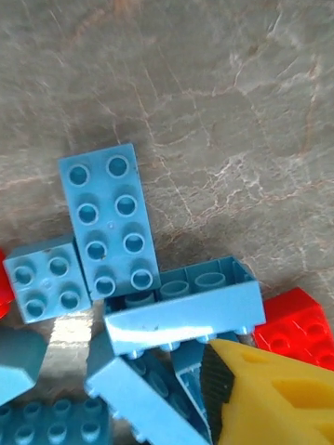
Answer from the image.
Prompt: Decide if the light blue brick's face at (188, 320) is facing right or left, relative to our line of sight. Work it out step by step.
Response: Normal (right, down, forward): (0.15, 0.24, -0.96)
Result: right

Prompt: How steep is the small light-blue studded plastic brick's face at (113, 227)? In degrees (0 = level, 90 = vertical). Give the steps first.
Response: Normal (right, down, forward): (0.13, 0.21, -0.97)
Up: (0.13, 0.23, -0.96)
Result: 1 degree

